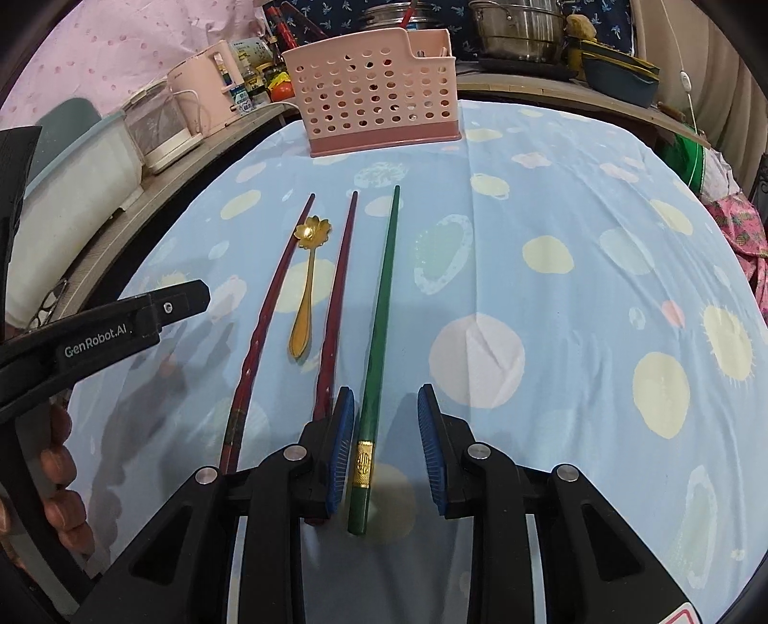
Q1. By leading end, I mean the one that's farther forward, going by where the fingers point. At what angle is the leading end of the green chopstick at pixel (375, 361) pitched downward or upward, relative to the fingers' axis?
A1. 39 deg upward.

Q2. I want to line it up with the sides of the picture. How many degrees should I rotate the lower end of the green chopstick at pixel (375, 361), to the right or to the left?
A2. Turn it 7 deg to the right.

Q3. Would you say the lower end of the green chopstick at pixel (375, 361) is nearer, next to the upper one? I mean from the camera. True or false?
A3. True.

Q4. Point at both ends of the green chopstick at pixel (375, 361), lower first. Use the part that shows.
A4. (355, 535) and (397, 185)

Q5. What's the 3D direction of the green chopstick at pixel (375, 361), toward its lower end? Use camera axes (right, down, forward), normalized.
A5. x=-0.09, y=0.79, z=-0.61

